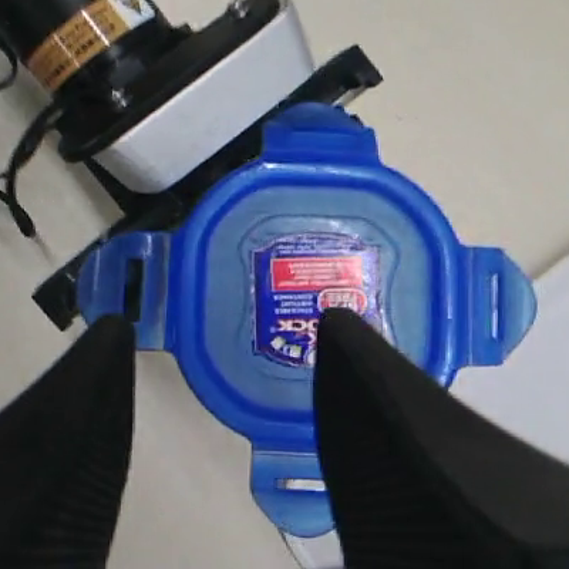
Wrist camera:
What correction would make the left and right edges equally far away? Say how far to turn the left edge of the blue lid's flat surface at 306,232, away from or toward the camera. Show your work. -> Normal (right, down, forward): (0.03, -0.07, -1.00)
Result: Turn it away from the camera by 4 deg.
